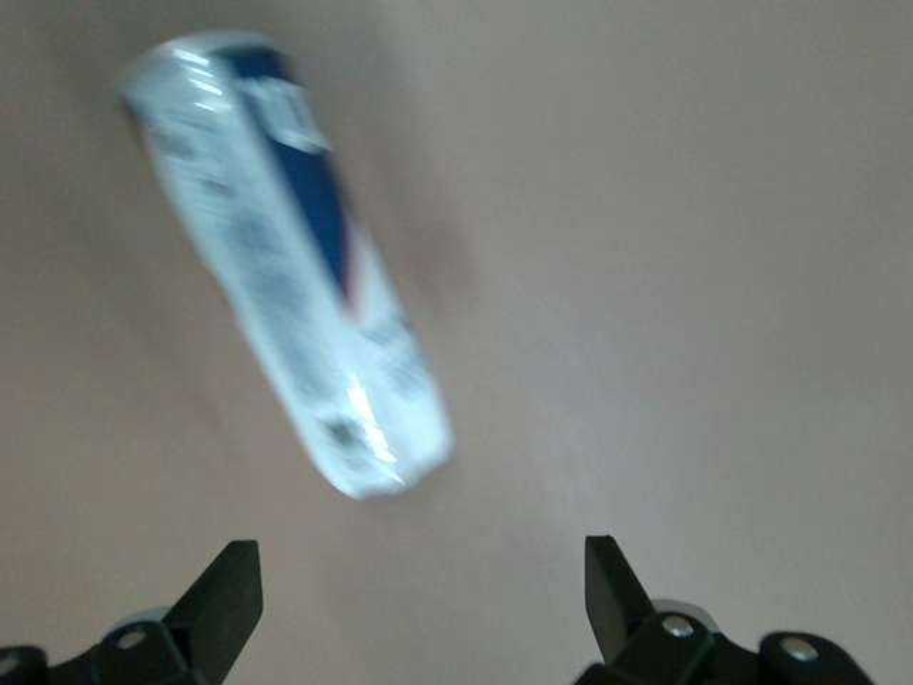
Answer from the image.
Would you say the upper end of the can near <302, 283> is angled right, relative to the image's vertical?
no

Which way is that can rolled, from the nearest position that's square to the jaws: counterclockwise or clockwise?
counterclockwise

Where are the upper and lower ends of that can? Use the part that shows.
<174, 39> and <410, 486>

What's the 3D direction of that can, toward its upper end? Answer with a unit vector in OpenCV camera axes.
x=-0.40, y=-0.87, z=-0.27

